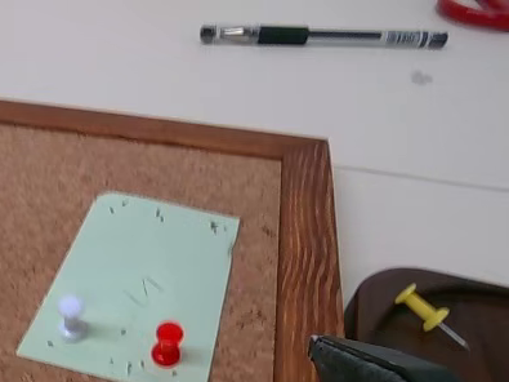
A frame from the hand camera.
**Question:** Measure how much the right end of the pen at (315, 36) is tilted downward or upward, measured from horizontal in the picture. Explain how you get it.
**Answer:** Ends: right (447, 40); left (200, 33)
Result: downward by 2°

